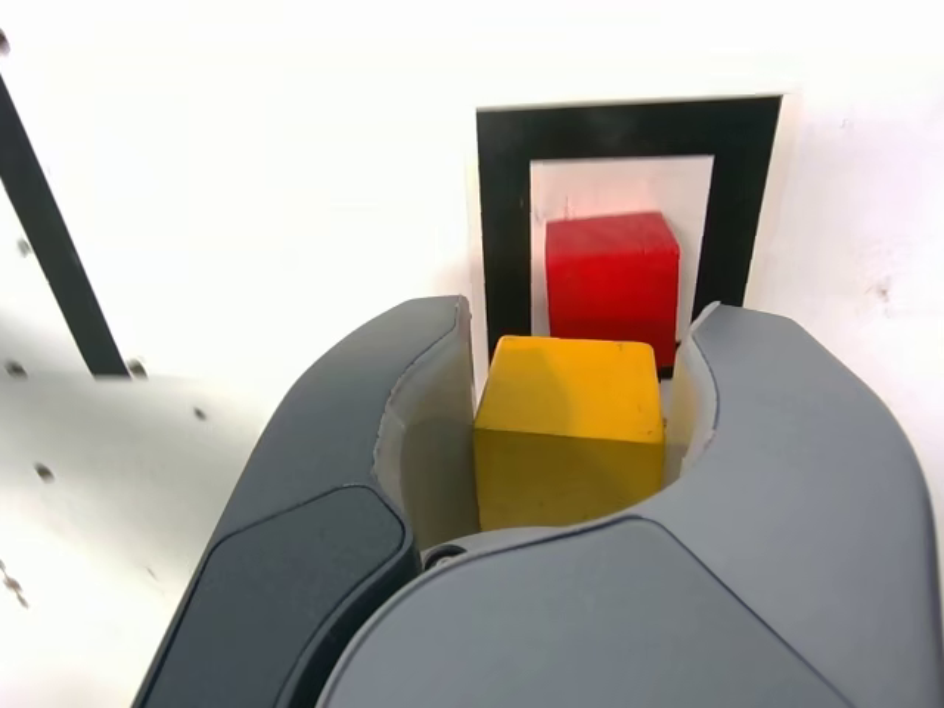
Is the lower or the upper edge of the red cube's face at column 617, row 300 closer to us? the upper edge
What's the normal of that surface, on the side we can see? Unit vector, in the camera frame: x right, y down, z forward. (-0.13, 0.43, -0.89)
